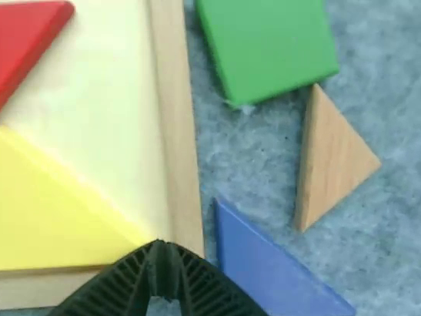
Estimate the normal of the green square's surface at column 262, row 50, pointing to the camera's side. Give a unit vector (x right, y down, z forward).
(0.06, 0.10, -0.99)
